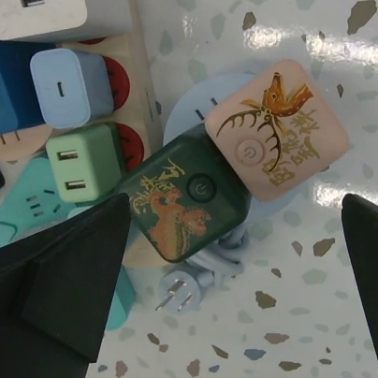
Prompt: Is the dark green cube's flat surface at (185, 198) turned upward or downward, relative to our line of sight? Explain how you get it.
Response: Normal (right, down, forward): (-0.21, 0.27, -0.94)
Result: Down

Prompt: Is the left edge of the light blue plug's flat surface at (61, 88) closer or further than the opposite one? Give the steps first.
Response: Normal (right, down, forward): (-0.11, 0.30, -0.95)
Result: Further

